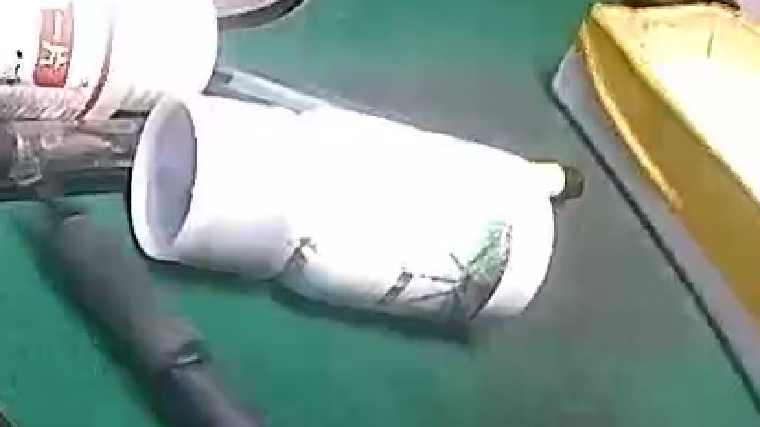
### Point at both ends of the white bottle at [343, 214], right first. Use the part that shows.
[549, 272] and [134, 162]

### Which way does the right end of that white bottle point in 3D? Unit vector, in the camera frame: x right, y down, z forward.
[0.84, 0.21, 0.51]

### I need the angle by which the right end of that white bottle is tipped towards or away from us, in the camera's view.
away from us by 30 degrees

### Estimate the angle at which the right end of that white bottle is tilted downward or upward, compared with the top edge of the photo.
downward by 15 degrees

